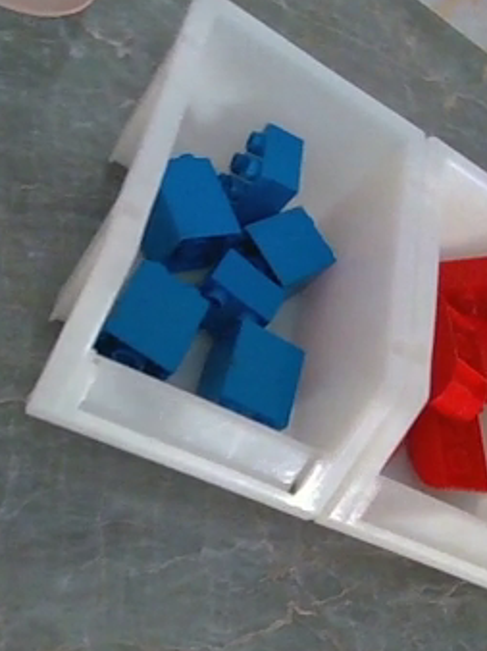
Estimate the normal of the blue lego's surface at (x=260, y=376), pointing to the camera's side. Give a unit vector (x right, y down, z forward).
[0.49, -0.43, -0.76]
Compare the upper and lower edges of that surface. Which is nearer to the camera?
Lower.
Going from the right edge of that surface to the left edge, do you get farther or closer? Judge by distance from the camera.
Closer.
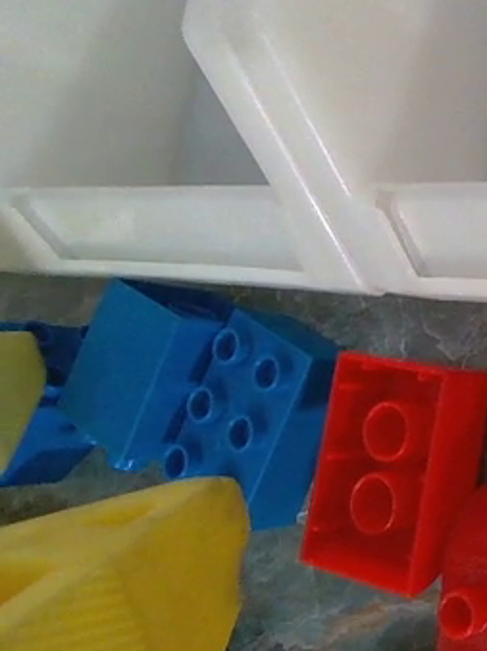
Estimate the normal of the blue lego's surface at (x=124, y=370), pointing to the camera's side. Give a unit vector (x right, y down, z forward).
[-0.73, -0.06, -0.68]
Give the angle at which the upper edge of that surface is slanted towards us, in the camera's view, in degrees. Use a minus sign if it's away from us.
-3
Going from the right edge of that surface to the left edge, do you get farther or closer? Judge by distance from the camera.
Farther.
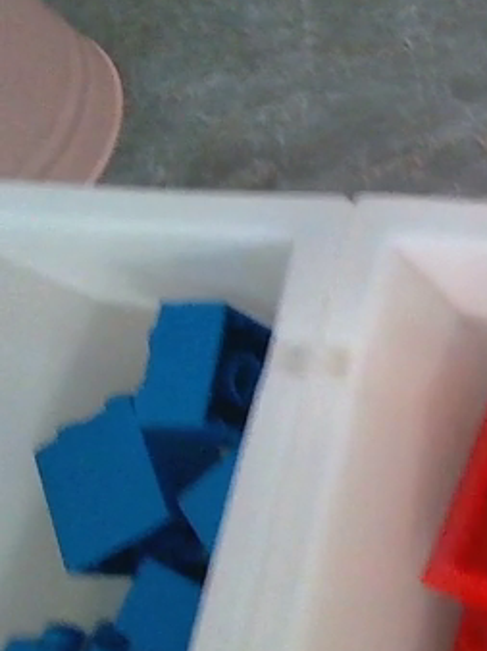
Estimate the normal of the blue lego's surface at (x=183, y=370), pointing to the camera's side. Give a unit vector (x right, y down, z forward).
[-0.58, -0.29, -0.76]
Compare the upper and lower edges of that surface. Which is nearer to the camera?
Lower.
